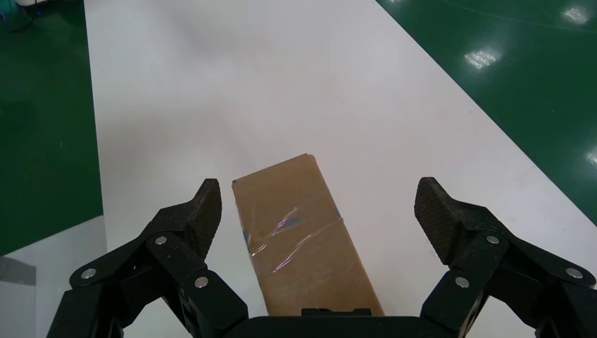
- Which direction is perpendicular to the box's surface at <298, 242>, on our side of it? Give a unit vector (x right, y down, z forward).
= (-0.10, -0.49, -0.86)
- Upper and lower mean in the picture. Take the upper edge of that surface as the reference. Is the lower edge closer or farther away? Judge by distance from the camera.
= Closer.
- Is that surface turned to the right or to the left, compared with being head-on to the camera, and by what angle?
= Left by 6 deg.
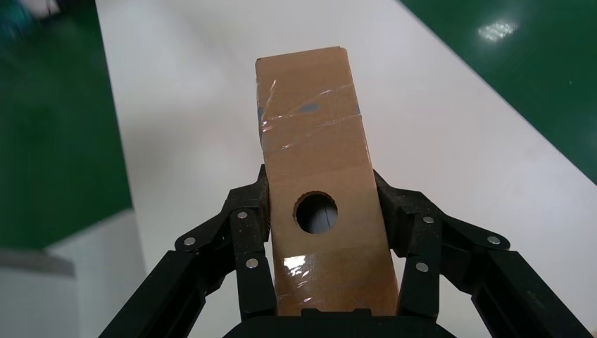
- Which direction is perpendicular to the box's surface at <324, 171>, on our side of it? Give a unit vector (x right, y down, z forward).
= (-0.05, -0.36, -0.93)
